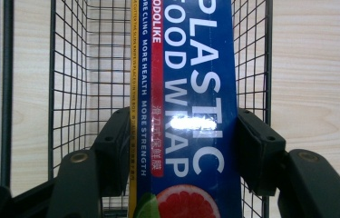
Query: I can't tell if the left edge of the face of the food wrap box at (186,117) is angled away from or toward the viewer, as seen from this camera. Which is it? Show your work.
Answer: Normal (right, down, forward): [0.19, -0.18, -0.96]
Result: toward the viewer
